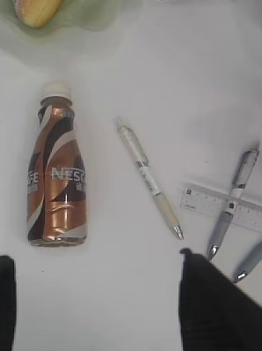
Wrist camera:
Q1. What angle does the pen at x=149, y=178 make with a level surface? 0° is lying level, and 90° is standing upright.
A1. 1 degree

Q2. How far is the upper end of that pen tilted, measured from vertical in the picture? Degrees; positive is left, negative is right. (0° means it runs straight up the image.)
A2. 27

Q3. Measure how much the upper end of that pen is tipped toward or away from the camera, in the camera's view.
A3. 3 degrees away

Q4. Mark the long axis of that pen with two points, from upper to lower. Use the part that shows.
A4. x=118, y=117 and x=181, y=240

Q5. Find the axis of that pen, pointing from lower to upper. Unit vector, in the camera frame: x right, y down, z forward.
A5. (-0.45, -0.89, 0.07)

